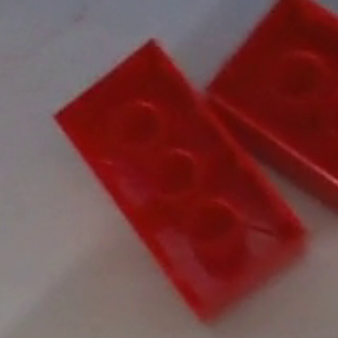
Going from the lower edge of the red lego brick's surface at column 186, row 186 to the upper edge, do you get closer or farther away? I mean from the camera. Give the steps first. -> Normal (right, down, forward): [-0.15, -0.33, -0.93]
Result: farther away
